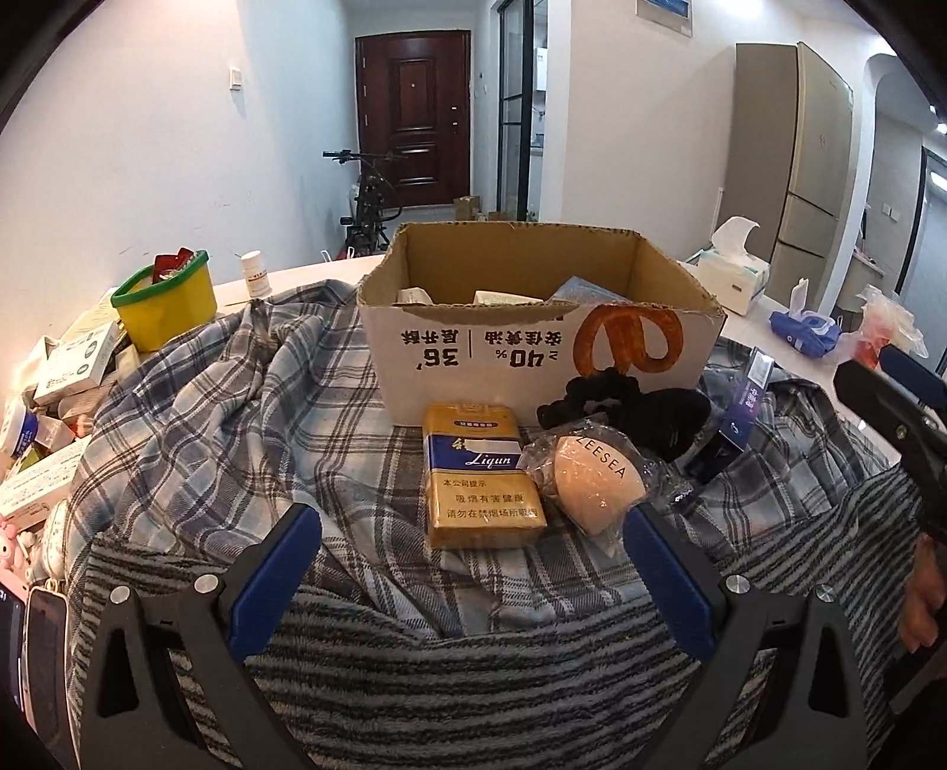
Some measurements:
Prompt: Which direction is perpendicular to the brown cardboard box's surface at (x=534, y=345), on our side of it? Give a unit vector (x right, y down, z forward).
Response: [-0.02, 0.65, -0.76]

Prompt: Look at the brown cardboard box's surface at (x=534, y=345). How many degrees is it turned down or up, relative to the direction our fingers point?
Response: down by 28°

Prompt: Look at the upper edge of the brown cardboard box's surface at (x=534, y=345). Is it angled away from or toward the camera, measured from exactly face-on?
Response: toward

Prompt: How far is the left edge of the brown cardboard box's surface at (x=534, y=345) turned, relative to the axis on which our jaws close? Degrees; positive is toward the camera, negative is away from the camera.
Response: -2

